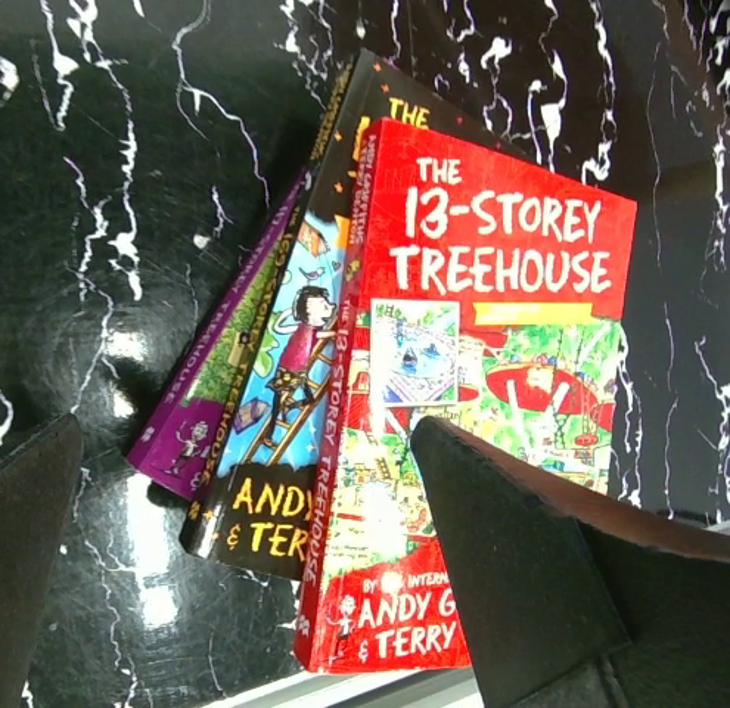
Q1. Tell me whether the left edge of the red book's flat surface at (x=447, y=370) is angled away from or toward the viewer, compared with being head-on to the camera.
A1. toward the viewer

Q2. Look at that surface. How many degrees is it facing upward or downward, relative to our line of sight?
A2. downward by 3 deg

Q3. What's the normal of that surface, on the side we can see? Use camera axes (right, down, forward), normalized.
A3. (0.51, 0.02, -0.86)

